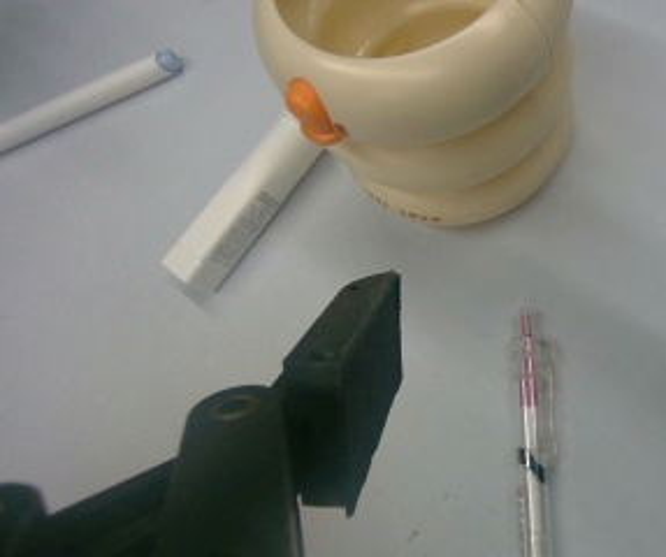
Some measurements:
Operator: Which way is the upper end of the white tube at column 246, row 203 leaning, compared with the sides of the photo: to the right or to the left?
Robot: To the right
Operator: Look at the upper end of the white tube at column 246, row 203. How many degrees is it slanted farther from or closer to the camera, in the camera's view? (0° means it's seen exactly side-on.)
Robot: Closer to the camera by 3°
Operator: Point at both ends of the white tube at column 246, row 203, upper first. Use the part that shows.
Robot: column 305, row 128 and column 185, row 282
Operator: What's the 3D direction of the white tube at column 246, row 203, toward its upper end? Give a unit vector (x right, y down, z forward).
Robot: x=0.58, y=-0.81, z=-0.08
